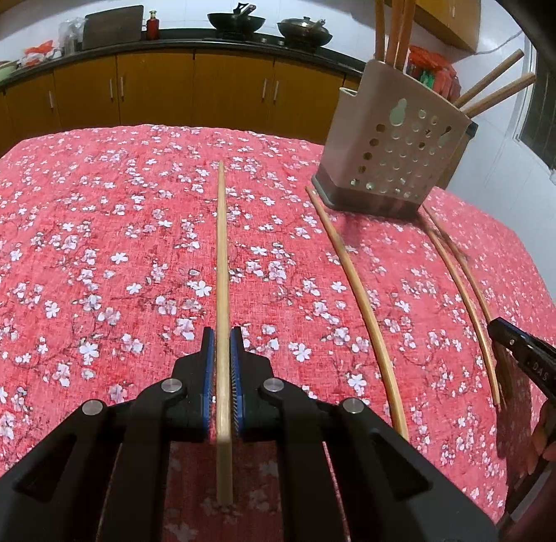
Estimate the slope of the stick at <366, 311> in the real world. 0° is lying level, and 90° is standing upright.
0°.

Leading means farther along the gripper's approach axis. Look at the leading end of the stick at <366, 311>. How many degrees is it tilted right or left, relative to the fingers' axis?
6° left.

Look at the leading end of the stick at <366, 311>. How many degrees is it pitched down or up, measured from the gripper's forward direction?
36° up.

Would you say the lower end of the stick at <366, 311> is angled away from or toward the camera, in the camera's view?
Toward the camera.

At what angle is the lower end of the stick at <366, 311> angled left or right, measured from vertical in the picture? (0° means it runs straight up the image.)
21° right.

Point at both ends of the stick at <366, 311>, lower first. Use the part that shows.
<403, 441> and <306, 186>

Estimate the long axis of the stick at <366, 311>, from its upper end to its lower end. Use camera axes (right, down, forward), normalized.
(0.21, 0.78, -0.58)

